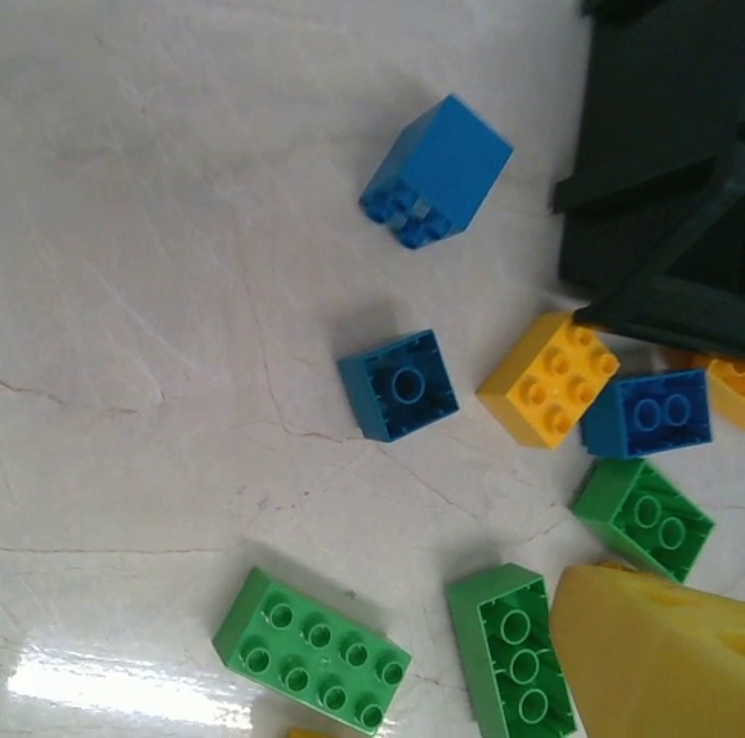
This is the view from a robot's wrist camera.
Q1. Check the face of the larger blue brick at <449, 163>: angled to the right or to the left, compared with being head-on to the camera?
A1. Right

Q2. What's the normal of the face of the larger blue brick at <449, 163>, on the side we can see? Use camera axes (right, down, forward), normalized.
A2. x=0.43, y=-0.02, z=-0.90

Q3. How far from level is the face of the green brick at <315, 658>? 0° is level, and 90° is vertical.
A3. 1°

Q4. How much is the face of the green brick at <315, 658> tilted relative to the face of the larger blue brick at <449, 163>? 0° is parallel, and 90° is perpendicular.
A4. 3°

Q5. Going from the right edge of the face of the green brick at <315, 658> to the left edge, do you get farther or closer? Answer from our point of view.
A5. Closer

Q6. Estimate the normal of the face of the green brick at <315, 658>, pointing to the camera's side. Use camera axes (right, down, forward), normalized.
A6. x=0.47, y=-0.04, z=-0.88

